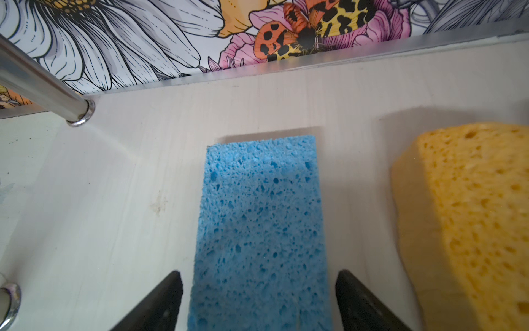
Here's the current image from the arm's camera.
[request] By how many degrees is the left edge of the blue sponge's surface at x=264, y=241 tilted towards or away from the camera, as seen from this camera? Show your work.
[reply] Normal (right, down, forward): x=-0.15, y=-0.39, z=-0.91
Result: Away by 9°
